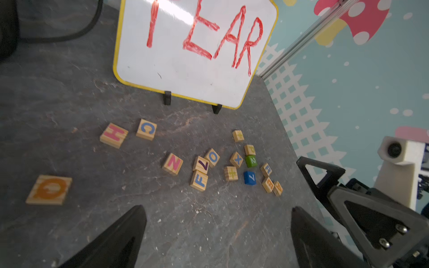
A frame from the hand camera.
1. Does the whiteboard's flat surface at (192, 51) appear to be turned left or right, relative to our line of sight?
right
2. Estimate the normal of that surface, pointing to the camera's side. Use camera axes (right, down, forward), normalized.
x=0.54, y=0.51, z=-0.67
